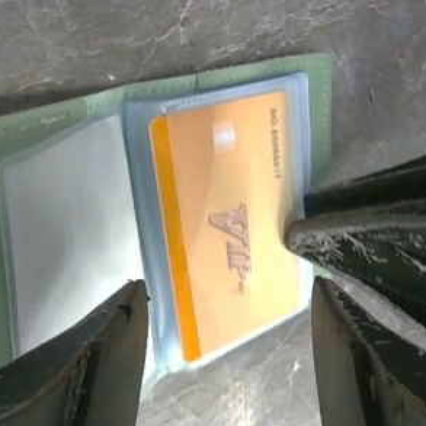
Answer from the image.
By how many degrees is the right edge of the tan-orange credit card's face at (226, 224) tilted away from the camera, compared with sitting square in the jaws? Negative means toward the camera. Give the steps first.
Normal (right, down, forward): [0.53, 0.21, -0.82]
Line between the fingertips: [1.00, 0.00, -0.04]
Result: 34

